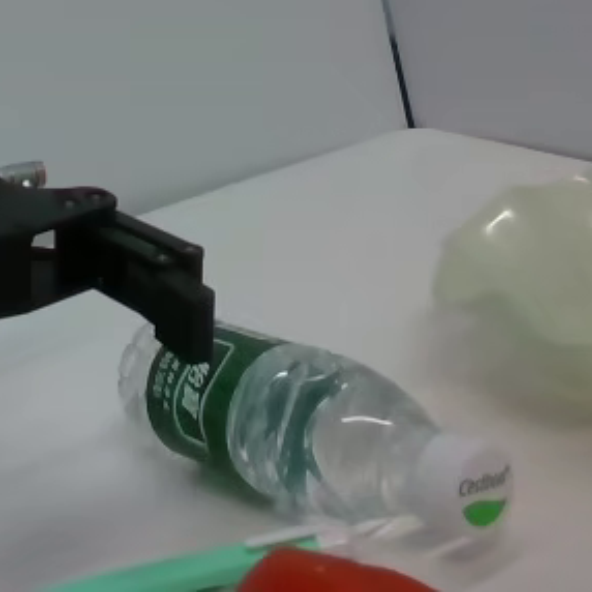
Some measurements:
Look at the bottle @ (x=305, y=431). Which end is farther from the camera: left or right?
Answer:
left
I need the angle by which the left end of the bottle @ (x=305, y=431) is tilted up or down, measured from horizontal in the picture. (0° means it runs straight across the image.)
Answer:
up by 17 deg
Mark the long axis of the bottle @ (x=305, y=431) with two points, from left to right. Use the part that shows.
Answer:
(x=118, y=374) and (x=511, y=493)
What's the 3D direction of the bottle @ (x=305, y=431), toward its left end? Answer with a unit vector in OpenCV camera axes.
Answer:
(-0.76, -0.13, 0.64)
